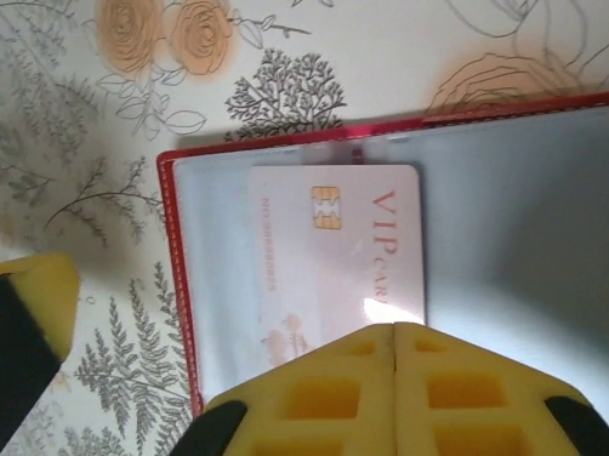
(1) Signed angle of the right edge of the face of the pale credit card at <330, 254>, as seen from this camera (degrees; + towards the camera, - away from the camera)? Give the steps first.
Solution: Normal (right, down, forward): x=-0.63, y=0.20, z=-0.75
Result: 38
